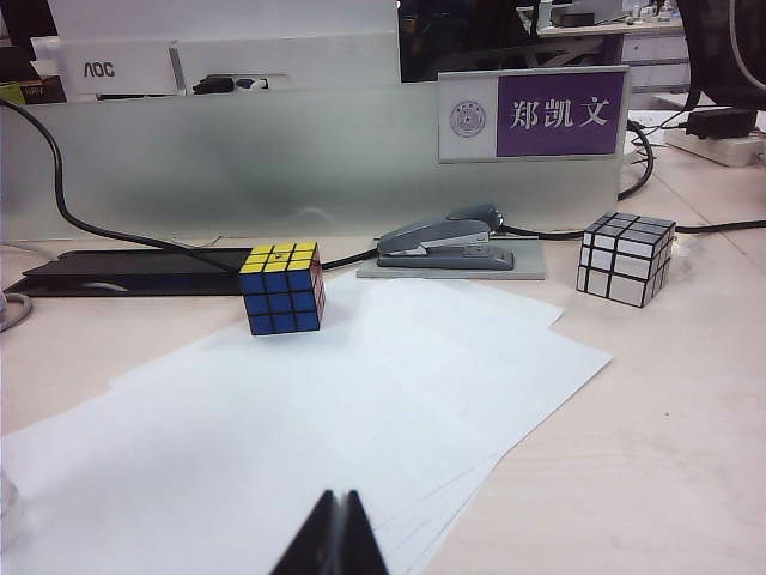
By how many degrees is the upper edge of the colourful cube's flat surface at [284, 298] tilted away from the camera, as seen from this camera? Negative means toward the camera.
-28
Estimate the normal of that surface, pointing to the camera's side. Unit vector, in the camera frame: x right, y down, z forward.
[0.00, 0.44, -0.90]
